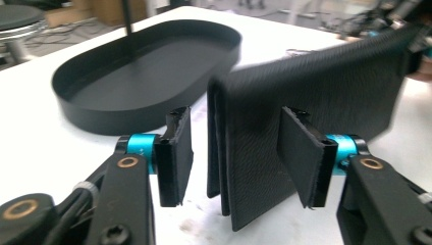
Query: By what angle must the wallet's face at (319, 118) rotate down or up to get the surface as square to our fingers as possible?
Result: Turn it 6° up.
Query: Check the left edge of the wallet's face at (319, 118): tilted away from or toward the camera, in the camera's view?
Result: Toward.
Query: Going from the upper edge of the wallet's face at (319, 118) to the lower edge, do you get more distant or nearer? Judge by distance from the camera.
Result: More distant.
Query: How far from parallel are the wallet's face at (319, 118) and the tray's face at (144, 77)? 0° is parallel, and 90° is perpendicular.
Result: 73°.
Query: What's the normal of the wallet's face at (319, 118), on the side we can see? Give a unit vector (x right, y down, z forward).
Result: (0.46, 0.36, -0.81)
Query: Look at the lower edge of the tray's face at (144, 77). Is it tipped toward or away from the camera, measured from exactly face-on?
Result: Toward.
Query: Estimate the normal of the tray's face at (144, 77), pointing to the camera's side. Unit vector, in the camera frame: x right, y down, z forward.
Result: (0.07, -0.75, -0.66)
